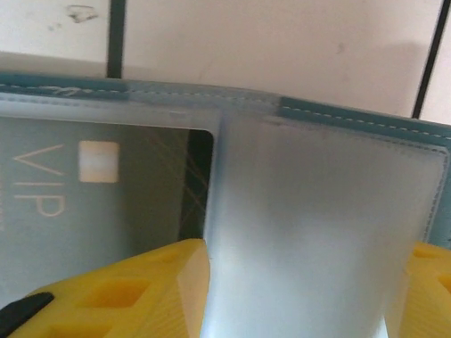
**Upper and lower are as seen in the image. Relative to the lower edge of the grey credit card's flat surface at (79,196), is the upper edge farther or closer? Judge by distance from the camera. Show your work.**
Normal (right, down, forward): x=0.10, y=0.38, z=-0.92
Result: Closer.

